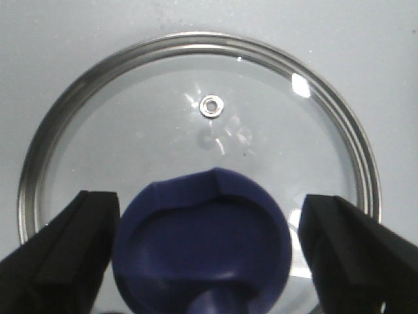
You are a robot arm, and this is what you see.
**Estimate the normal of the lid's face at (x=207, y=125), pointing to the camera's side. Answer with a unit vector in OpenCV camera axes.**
[0.04, 0.12, -0.99]

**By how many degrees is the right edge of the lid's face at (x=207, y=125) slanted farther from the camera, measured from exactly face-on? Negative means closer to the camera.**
2

